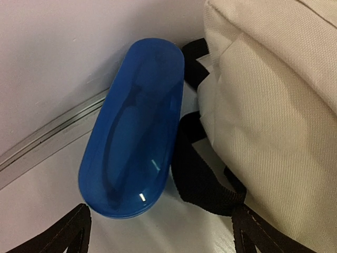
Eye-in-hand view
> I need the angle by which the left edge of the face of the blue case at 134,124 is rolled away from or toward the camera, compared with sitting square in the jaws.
Toward by 3 deg.
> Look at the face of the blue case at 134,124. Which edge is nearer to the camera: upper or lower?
Lower.
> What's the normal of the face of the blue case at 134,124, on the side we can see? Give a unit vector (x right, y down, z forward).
(0.06, -0.50, -0.86)
